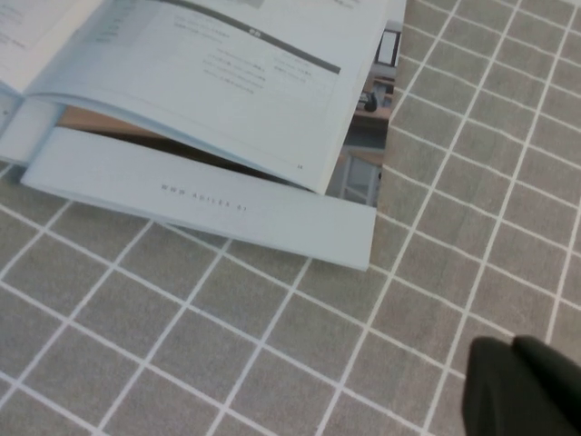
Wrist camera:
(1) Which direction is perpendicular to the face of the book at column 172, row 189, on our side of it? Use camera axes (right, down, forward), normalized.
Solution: x=0.14, y=-0.44, z=-0.89
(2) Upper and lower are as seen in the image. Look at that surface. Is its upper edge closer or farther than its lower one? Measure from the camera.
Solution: farther
